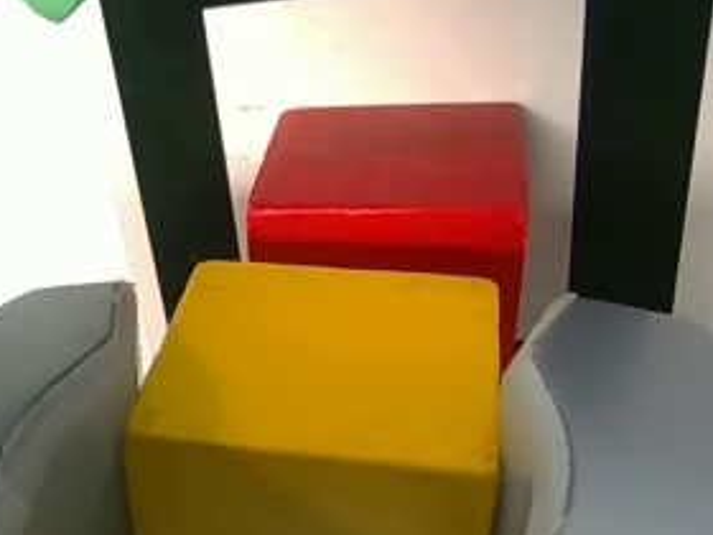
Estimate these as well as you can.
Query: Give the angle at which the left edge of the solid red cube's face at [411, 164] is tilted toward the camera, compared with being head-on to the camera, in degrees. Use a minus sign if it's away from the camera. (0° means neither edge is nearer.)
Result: -1
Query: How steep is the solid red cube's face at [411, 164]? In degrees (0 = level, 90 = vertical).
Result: 88°
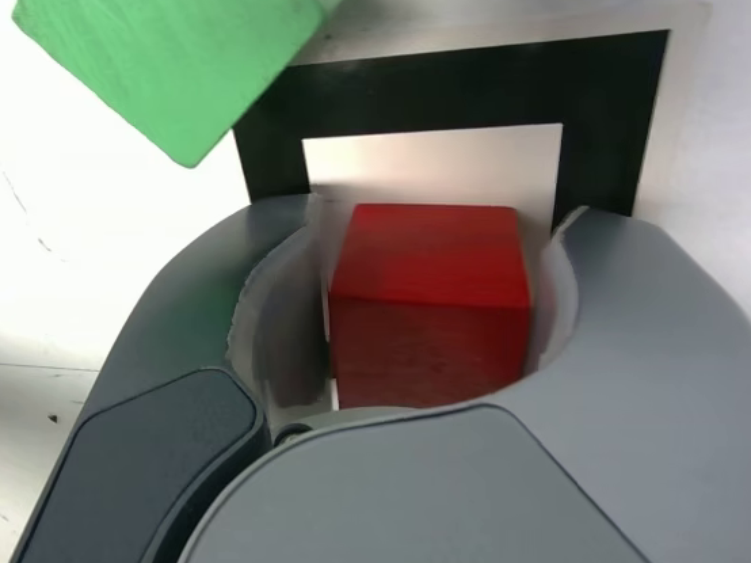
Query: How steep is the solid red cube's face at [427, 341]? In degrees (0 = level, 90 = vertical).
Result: 5°
